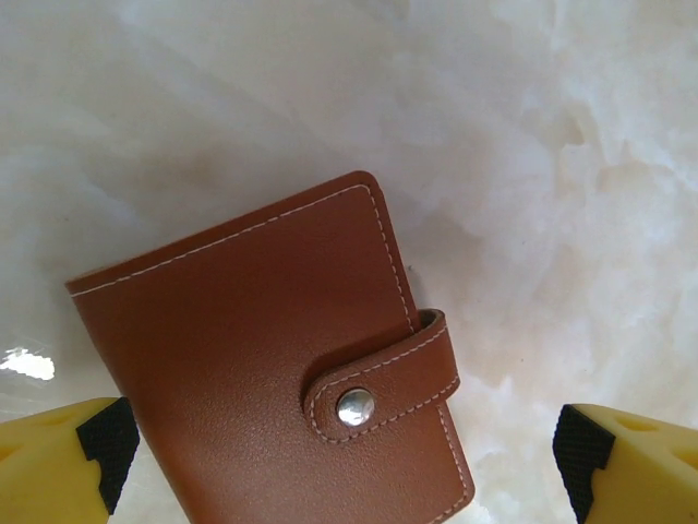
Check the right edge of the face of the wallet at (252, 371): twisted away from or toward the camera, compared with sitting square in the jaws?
away
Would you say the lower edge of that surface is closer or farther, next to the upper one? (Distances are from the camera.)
farther
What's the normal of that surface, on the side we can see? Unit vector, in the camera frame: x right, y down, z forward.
x=0.26, y=0.17, z=-0.95
